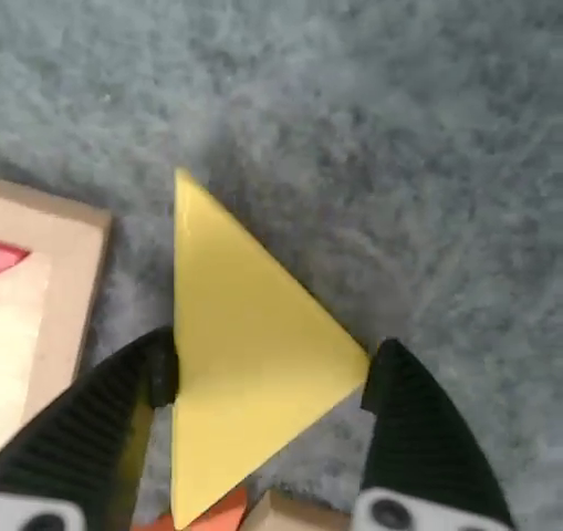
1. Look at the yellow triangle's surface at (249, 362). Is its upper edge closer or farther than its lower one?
closer
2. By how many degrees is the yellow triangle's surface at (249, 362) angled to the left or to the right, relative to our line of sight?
right by 4 degrees
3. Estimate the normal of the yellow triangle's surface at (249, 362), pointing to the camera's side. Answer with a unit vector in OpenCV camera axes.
x=0.12, y=0.40, z=-0.91
